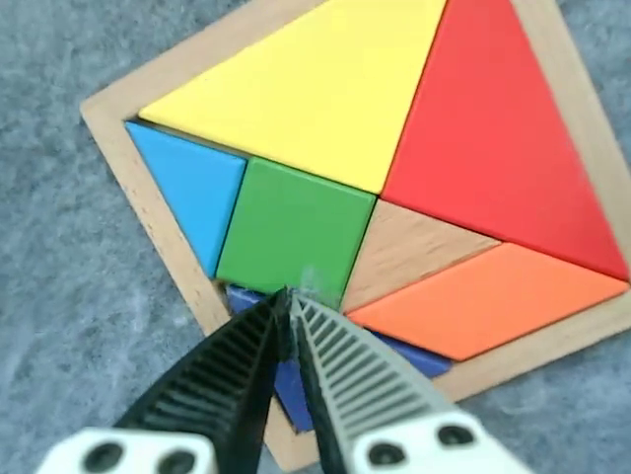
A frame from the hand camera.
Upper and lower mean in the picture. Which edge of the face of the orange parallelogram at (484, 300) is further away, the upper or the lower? Lower.
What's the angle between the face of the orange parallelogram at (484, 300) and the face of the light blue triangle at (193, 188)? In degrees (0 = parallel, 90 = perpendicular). 3°.
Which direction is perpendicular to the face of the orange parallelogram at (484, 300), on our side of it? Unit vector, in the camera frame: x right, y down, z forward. x=-0.05, y=0.16, z=-0.99
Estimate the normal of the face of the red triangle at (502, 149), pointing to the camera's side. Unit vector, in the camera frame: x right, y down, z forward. x=-0.06, y=0.11, z=-0.99
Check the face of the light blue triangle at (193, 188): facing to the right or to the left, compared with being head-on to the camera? Left.
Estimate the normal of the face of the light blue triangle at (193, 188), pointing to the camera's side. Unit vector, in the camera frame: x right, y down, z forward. x=-0.11, y=0.14, z=-0.98
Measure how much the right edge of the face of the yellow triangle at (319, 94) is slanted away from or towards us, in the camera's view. Towards by 4°.
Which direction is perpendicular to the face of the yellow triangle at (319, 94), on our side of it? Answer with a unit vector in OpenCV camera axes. x=-0.08, y=0.11, z=-0.99
